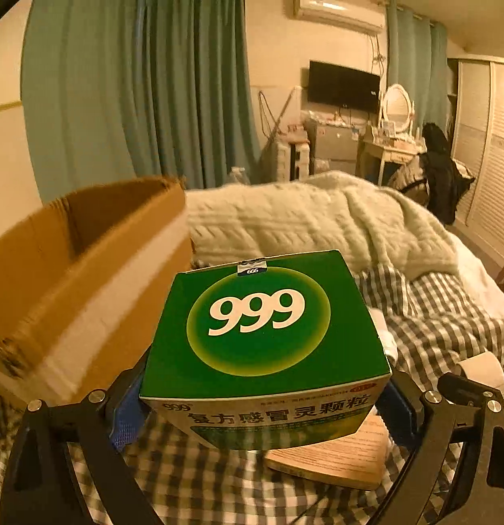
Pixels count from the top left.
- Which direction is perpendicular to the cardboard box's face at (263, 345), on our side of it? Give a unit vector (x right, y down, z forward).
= x=-0.16, y=-0.79, z=-0.60
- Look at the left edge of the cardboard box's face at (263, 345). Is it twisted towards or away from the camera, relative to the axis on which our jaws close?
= away
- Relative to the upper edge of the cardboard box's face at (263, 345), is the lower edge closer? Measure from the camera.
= yes
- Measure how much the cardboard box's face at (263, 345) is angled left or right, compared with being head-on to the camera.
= 9 degrees left
